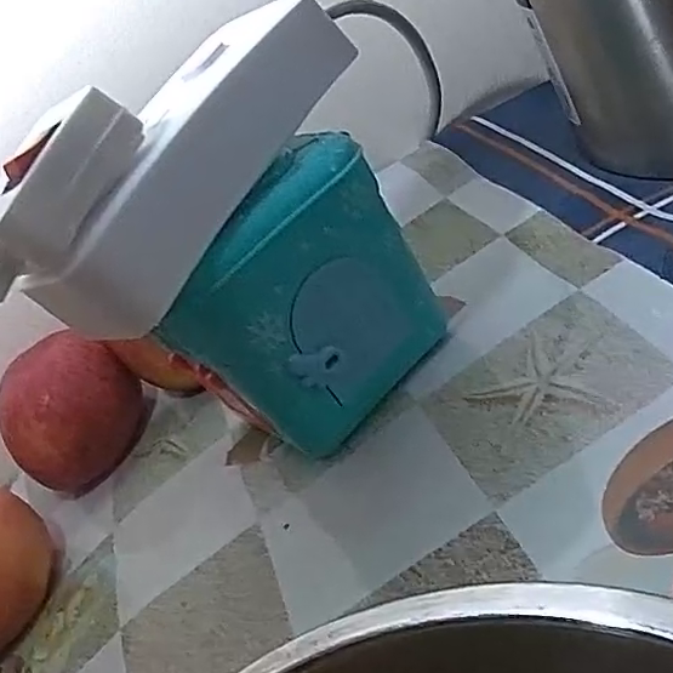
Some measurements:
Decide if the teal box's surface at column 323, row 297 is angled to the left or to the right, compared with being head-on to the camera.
Right.
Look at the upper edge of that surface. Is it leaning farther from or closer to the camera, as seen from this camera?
Closer.
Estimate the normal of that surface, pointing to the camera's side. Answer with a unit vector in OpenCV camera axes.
x=0.57, y=0.23, z=-0.79
